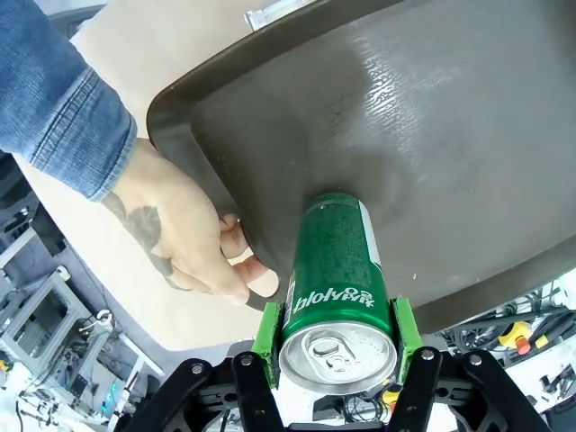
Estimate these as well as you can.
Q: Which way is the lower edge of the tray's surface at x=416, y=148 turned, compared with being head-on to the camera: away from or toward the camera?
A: Away from the camera.
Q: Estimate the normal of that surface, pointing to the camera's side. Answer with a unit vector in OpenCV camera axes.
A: x=-0.09, y=0.50, z=-0.86
